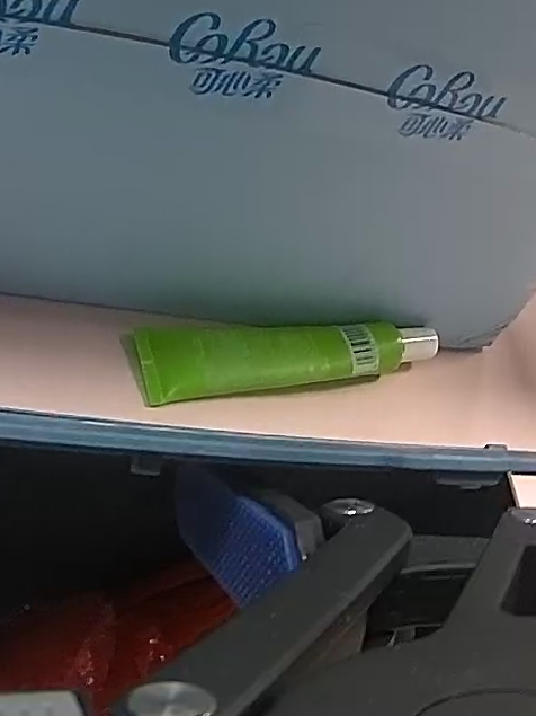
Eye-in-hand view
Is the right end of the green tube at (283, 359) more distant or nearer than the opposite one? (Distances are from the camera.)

More distant.

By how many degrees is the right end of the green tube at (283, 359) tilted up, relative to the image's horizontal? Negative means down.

5

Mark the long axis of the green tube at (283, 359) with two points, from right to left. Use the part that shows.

(438, 345) and (126, 370)

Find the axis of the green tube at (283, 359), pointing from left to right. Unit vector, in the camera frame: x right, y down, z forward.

(0.89, -0.06, 0.45)

